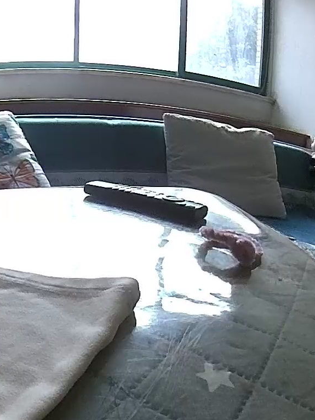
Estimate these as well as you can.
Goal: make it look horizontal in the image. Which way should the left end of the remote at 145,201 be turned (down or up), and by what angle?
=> Turn it 15 degrees down.
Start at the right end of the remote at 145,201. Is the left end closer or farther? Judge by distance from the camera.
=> Farther.
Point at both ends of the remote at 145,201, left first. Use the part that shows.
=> 83,187 and 206,219
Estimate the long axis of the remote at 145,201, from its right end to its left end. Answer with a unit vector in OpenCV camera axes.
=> x=-0.87, y=-0.23, z=0.43
